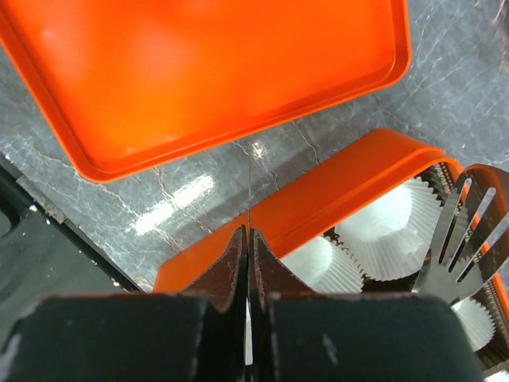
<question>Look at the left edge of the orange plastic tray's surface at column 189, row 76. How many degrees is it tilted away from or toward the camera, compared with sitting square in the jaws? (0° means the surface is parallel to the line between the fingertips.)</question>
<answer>Toward by 6 degrees</answer>
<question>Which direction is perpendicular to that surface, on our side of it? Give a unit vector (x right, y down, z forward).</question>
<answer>(0.12, 0.39, -0.91)</answer>
